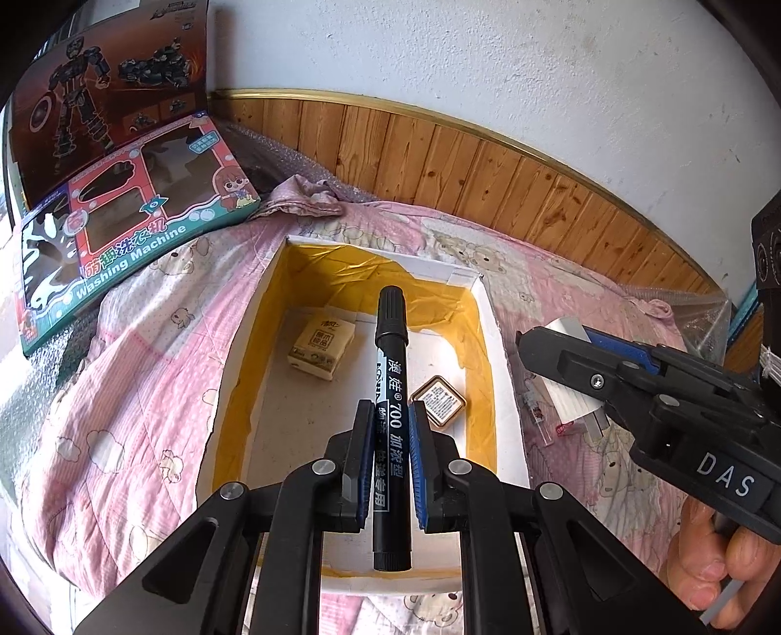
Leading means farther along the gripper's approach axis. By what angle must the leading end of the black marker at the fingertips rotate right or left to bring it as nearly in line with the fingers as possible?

turn it 1 deg left

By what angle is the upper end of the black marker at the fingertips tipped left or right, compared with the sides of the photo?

0 deg

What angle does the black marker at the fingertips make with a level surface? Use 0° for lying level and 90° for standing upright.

1 deg

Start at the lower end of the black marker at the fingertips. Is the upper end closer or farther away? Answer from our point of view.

farther away

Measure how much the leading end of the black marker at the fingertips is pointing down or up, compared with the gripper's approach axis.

36 deg up

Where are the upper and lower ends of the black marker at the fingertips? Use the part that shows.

393,285 and 391,571

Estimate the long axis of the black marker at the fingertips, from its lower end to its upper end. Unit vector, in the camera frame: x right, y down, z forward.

[0.01, -0.75, 0.66]

